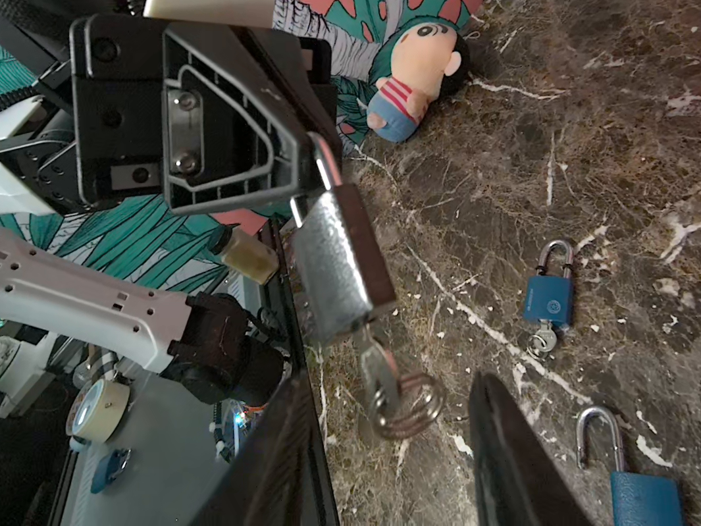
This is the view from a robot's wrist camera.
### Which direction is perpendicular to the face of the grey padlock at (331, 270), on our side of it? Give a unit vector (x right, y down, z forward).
x=-0.78, y=0.16, z=-0.61

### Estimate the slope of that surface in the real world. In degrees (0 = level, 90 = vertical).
35 deg.

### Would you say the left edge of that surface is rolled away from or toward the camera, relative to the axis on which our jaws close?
Away from the camera.

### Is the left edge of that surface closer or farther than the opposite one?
Farther.

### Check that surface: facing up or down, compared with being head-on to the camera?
Down.

